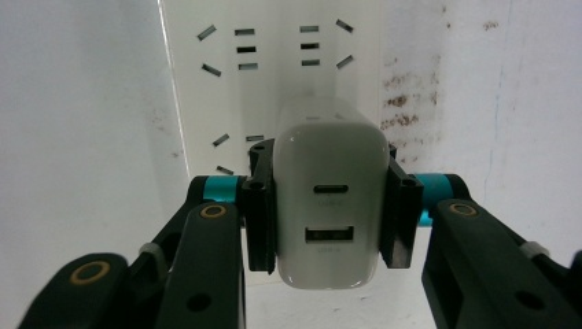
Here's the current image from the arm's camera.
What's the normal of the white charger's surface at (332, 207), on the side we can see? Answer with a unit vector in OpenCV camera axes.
x=0.04, y=0.32, z=-0.95

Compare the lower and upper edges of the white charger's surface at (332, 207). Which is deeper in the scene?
lower

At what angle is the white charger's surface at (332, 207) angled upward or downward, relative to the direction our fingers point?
down by 1°

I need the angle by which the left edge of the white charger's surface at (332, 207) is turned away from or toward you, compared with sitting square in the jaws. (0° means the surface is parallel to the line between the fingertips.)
toward by 2°

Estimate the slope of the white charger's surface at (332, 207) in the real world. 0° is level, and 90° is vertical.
5°

